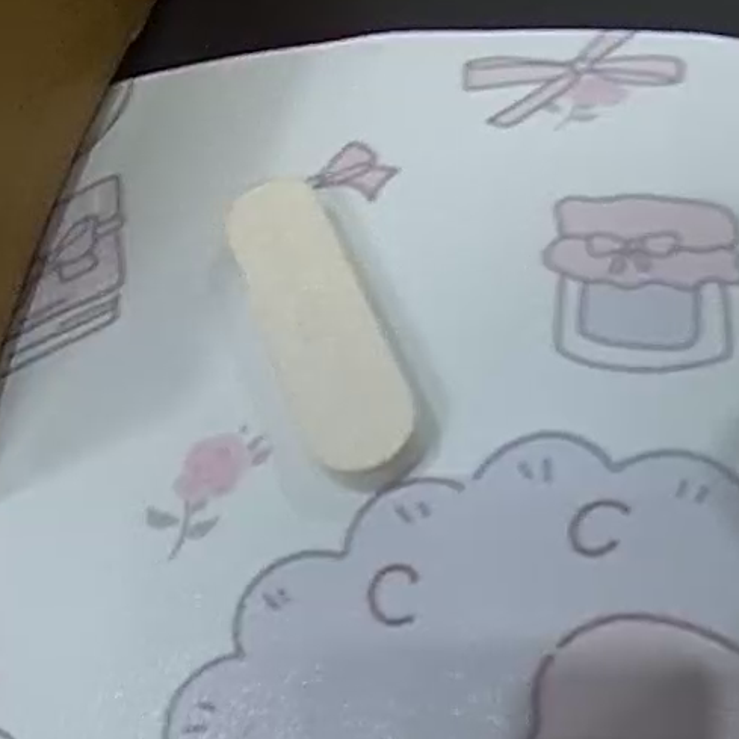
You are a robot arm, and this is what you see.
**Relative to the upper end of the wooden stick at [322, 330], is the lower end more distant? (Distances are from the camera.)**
No

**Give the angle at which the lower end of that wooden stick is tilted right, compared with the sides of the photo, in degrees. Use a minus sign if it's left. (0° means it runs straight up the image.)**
22

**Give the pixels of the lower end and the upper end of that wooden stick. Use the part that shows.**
[383, 478] and [264, 182]

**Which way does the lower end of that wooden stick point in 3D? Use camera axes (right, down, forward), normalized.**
x=0.33, y=0.77, z=-0.55

